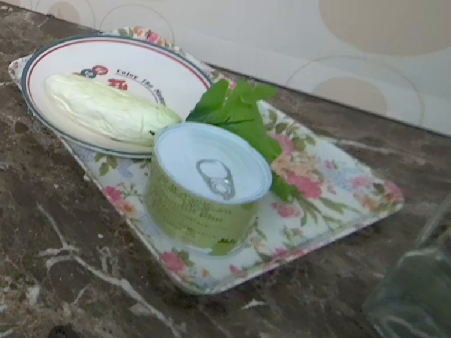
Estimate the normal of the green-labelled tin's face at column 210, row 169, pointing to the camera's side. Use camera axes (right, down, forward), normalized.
[0.24, -0.66, -0.71]
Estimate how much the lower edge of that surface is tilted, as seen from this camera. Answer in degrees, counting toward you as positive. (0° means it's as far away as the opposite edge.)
42
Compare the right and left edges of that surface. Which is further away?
right
